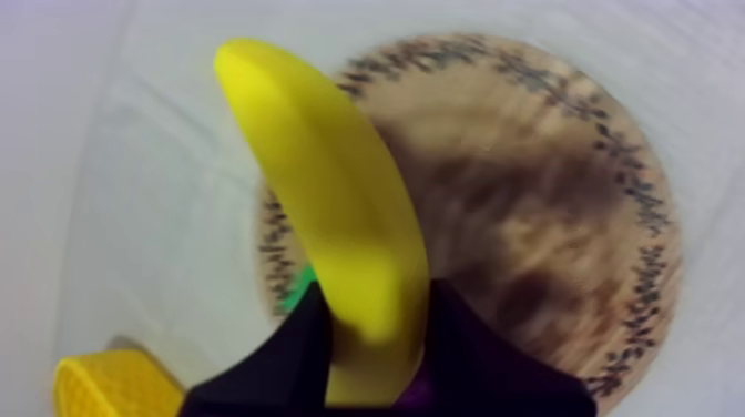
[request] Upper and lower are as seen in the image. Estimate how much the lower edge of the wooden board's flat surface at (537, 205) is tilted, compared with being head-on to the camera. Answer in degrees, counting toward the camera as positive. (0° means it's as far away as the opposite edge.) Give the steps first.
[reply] Normal (right, down, forward): x=-0.37, y=0.12, z=-0.92
Result: -6
